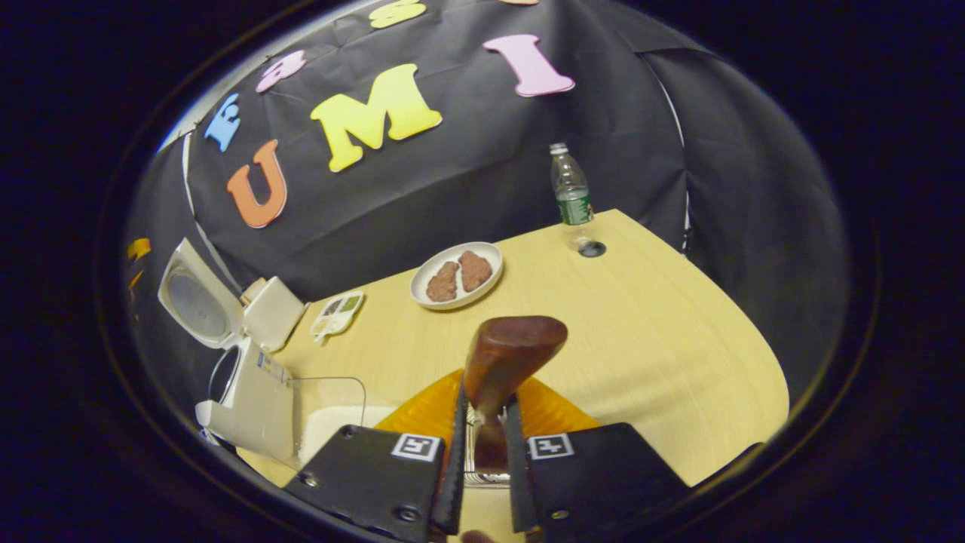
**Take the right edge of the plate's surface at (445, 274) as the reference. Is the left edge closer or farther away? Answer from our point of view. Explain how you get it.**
Normal (right, down, forward): x=-0.37, y=-0.73, z=-0.58
Result: Farther away.

